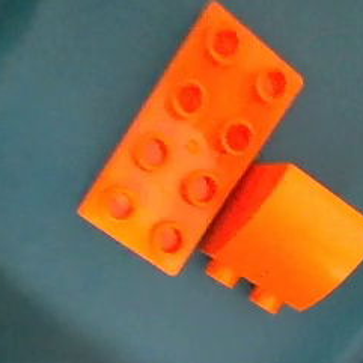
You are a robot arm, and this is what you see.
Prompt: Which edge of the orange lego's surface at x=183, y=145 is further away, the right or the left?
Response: right

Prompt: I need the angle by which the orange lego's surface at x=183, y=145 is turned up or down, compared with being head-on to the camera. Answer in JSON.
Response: {"direction": "up", "degrees": 4}

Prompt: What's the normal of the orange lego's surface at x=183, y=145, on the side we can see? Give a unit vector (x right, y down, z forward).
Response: x=0.18, y=-0.02, z=-0.98

